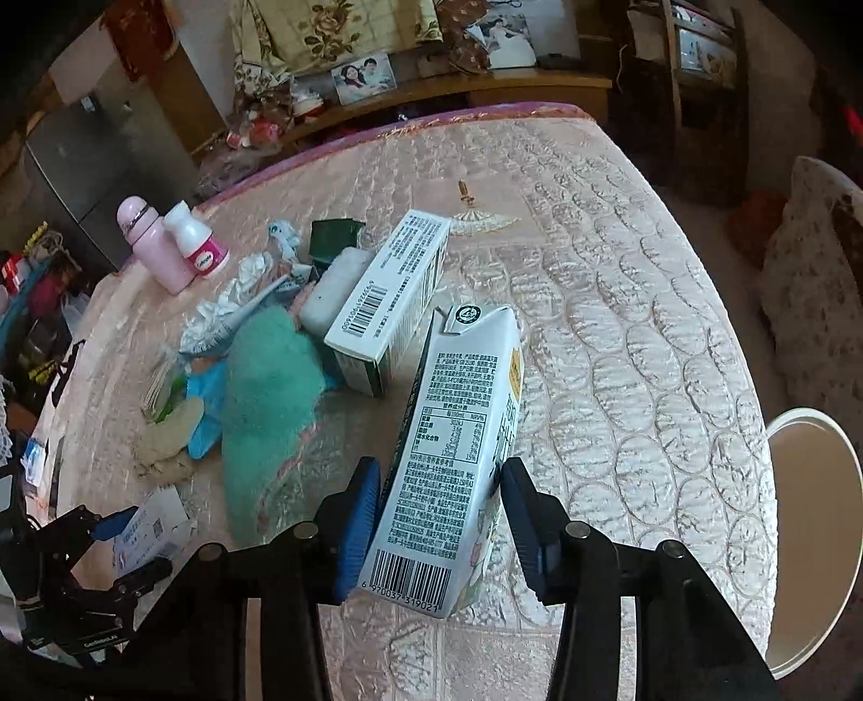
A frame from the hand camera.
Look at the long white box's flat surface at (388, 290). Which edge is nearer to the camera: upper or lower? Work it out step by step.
Normal (right, down, forward): (0.09, -0.46, -0.89)
Result: The lower edge

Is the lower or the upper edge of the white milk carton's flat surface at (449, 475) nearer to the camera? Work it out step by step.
Normal (right, down, forward): (-0.24, -0.53, -0.81)
Result: The lower edge

